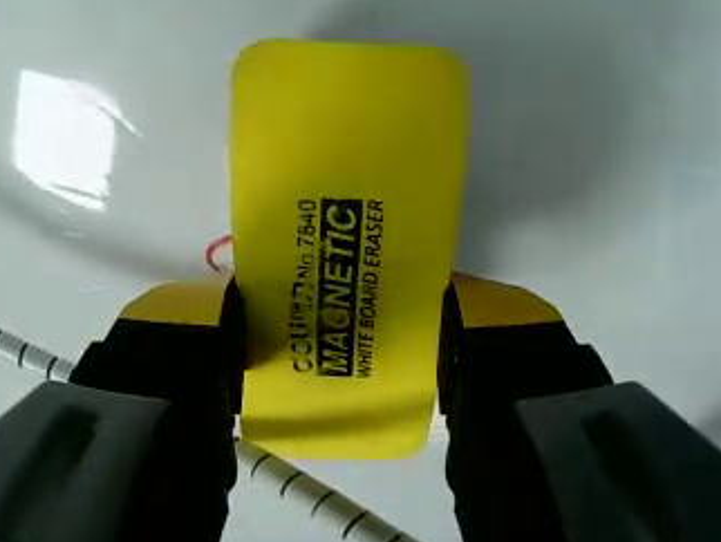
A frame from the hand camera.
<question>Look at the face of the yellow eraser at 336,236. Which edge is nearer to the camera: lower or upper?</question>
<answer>The upper edge.</answer>
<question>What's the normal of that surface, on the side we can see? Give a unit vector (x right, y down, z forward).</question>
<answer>[0.03, 0.37, -0.93]</answer>
